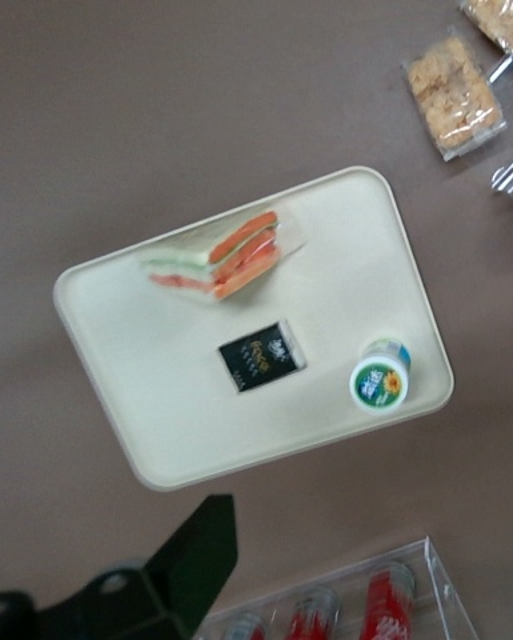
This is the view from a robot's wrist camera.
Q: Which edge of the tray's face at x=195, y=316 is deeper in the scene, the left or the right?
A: Left
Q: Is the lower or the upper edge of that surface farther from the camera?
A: Lower
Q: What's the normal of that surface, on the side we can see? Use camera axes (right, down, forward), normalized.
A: [-0.34, 0.20, -0.92]
